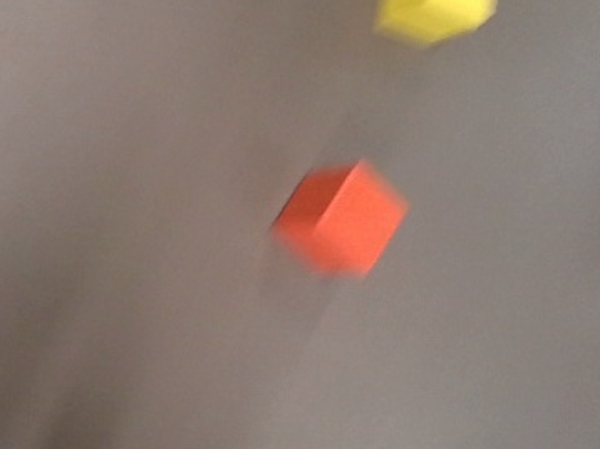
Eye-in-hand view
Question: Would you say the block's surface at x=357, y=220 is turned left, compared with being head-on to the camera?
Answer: No

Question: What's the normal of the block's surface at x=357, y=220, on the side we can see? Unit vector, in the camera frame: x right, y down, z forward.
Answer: x=0.56, y=-0.04, z=-0.83

